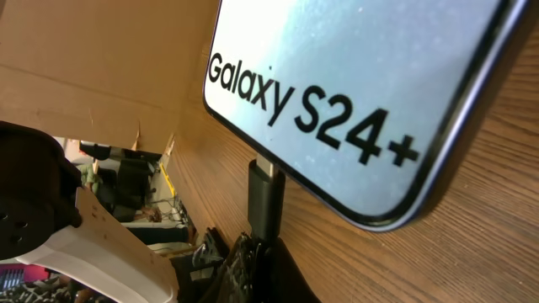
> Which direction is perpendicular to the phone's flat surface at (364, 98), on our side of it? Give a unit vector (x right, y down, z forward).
[-0.73, -0.06, -0.68]
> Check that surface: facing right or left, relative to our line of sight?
Left.
